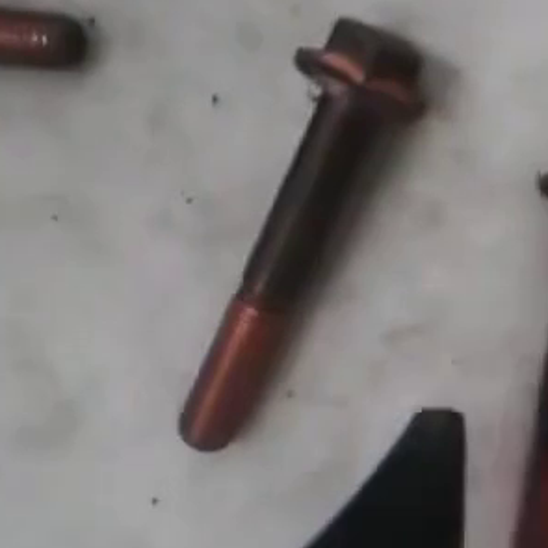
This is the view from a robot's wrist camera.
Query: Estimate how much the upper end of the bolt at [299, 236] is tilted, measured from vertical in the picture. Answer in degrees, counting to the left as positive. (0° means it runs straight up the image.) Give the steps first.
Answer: Ends: upper [391, 34]; lower [199, 450]
Result: -25
